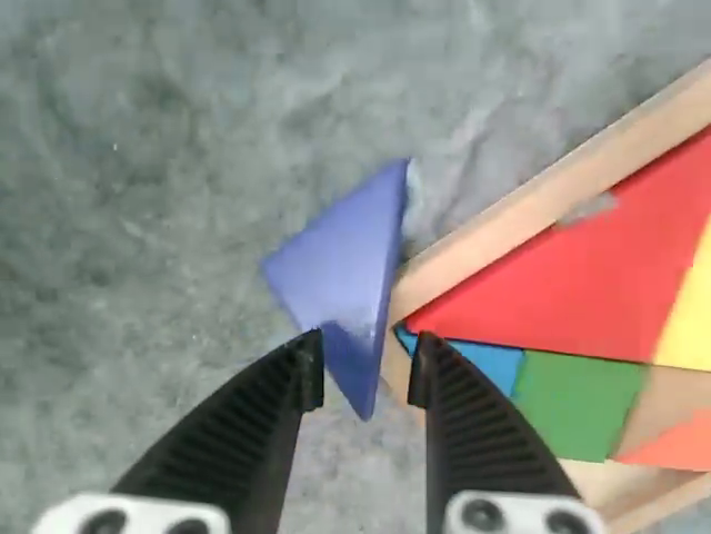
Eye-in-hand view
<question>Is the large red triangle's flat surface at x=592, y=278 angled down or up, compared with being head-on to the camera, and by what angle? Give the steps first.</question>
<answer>Normal (right, down, forward): (0.00, 0.37, -0.93)
Result: down by 25 deg</answer>
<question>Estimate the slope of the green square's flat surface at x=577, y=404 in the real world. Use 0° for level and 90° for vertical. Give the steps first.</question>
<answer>Normal (right, down, forward): (0.02, 0.38, -0.92)
Up: (0.01, 0.35, -0.94)
Result: 2 deg</answer>
